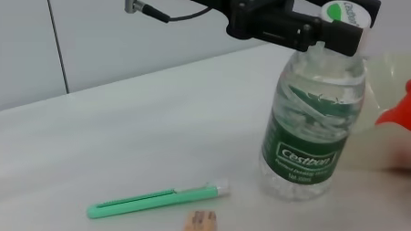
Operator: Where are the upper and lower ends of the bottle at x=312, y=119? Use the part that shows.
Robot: x=336, y=38 and x=288, y=201
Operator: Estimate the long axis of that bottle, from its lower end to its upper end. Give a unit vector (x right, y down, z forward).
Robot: x=0.16, y=-0.81, z=-0.56
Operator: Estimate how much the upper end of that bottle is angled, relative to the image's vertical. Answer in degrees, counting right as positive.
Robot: 16
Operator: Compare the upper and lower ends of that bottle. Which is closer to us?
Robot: Upper.
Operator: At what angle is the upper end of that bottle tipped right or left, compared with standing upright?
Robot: Right by 18°.
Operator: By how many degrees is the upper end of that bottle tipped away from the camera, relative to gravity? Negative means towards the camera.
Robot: -13
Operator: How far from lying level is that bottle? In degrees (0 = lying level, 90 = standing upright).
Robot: 68°.
